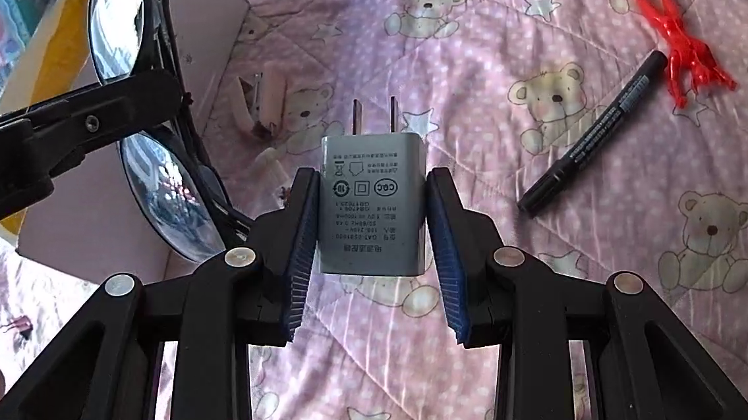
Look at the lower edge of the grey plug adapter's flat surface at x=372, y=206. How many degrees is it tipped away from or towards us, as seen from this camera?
4 degrees towards
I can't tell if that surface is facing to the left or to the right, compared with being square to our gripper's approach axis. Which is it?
left
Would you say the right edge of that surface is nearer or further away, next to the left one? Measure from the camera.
nearer
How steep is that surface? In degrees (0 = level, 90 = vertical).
15 degrees
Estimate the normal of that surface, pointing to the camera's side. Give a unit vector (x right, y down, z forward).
[-0.25, -0.06, -0.97]
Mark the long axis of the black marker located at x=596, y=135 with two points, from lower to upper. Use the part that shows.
x=521, y=211 and x=664, y=53
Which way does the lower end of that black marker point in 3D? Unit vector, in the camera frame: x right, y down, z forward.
[-0.78, 0.62, 0.08]
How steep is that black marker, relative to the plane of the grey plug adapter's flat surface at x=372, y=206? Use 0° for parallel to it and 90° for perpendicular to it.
5 degrees
